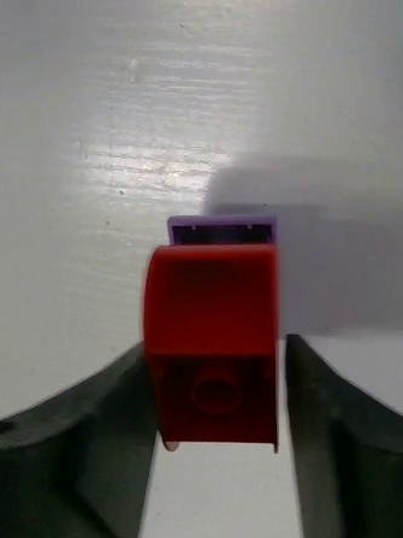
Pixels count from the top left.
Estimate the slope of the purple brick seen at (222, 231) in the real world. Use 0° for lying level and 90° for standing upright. 10 degrees
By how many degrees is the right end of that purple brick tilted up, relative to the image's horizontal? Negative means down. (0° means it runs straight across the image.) 0
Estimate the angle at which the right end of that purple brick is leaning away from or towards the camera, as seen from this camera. 5 degrees towards the camera
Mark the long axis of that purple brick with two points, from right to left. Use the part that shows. (276, 231) and (167, 231)
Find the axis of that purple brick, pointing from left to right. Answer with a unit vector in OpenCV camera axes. [0.99, 0.00, -0.13]
